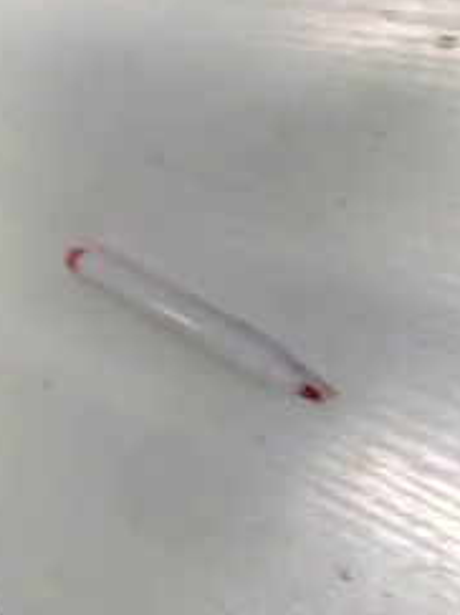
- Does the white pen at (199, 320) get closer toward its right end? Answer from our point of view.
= Yes
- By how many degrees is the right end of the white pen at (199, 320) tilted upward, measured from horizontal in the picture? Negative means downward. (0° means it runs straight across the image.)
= -29
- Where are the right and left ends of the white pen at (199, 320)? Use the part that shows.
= (334, 396) and (71, 248)
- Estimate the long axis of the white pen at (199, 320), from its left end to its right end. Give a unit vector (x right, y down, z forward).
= (0.76, 0.44, -0.48)
